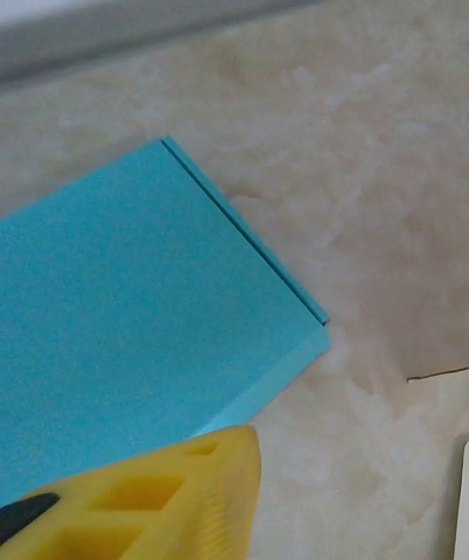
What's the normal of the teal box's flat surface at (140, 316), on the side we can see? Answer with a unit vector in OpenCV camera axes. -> [-0.02, -0.36, -0.93]
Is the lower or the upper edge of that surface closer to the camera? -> The lower edge.
